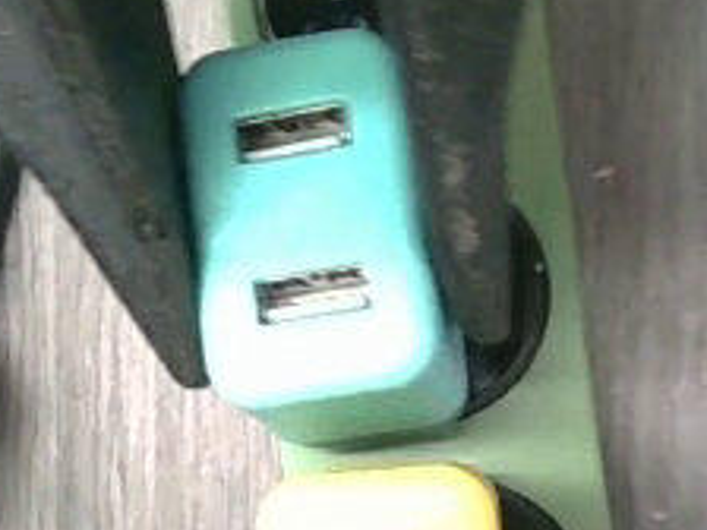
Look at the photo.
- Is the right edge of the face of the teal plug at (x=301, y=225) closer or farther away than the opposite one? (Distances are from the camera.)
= Closer.
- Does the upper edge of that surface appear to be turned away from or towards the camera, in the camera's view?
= Away.
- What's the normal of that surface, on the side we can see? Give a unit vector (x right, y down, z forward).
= (-0.16, -0.18, -0.97)
